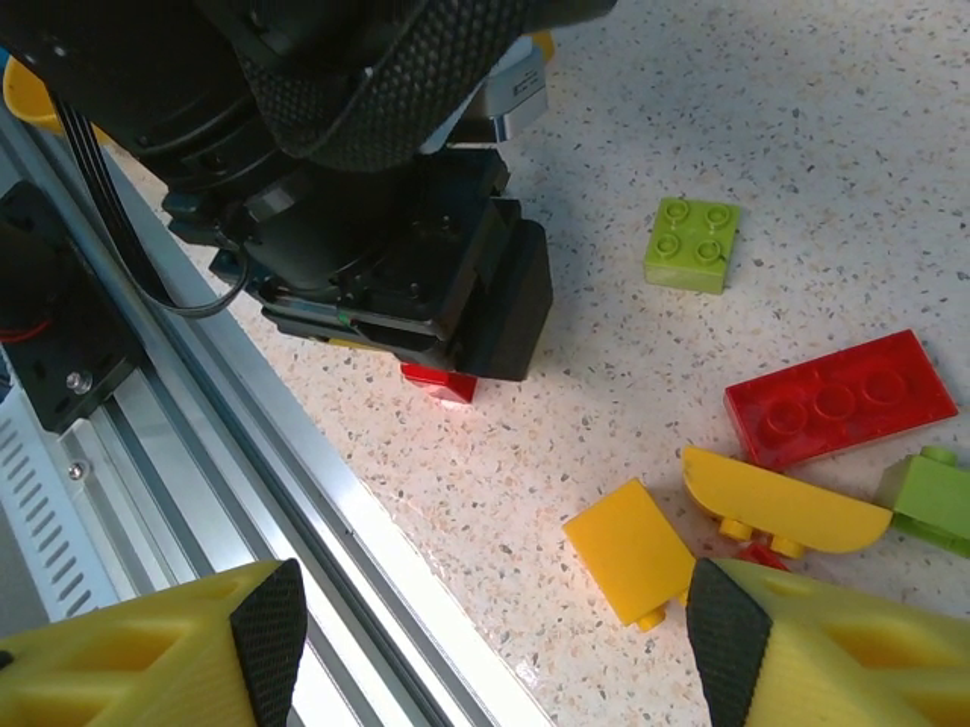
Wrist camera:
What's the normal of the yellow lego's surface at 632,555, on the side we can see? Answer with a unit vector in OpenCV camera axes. x=-0.32, y=-0.32, z=-0.89
